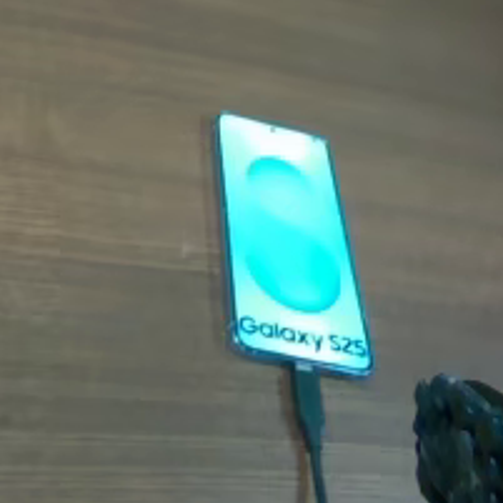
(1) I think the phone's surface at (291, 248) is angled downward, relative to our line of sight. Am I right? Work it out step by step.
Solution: Normal (right, down, forward): x=0.45, y=-0.53, z=-0.72
Result: No.
